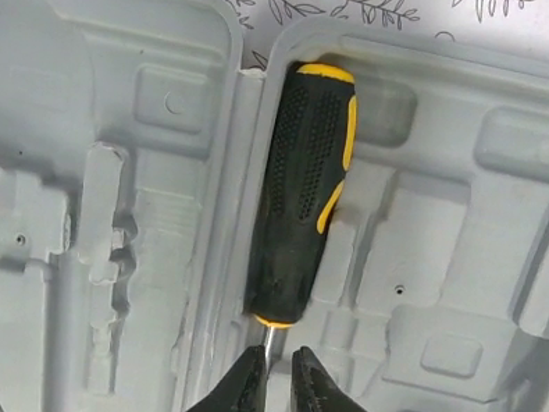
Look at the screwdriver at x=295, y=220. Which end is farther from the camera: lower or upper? Lower.
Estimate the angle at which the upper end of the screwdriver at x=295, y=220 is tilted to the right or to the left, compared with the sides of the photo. 14° right.
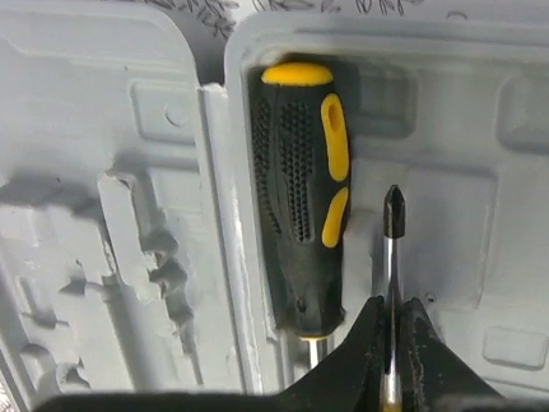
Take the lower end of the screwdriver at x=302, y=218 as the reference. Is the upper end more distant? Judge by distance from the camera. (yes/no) No.
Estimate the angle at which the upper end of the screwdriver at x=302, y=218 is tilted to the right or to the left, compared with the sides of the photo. 1° left.
